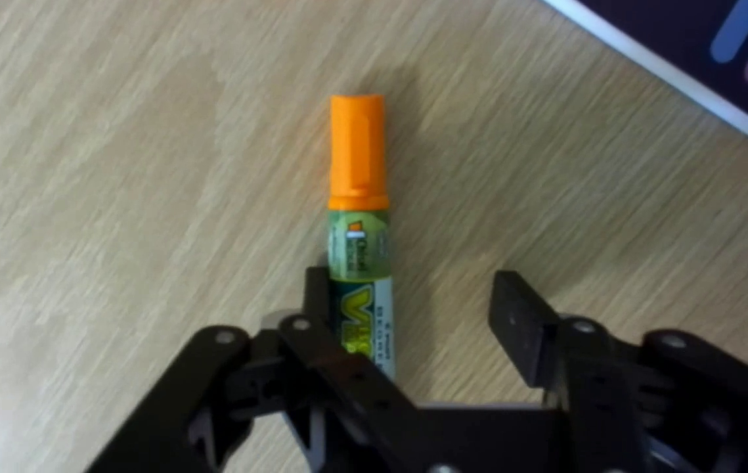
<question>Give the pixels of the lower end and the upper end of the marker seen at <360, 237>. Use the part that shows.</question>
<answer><366, 379> and <354, 94></answer>
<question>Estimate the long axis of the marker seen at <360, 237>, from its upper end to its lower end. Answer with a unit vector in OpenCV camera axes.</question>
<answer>[0.04, 0.99, 0.10]</answer>
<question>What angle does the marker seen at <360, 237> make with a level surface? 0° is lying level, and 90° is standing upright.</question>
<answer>4°</answer>
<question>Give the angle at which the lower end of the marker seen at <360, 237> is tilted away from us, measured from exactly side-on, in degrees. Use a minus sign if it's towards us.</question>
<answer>6</answer>
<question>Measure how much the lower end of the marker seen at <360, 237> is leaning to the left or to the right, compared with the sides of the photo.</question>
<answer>To the right by 2°</answer>
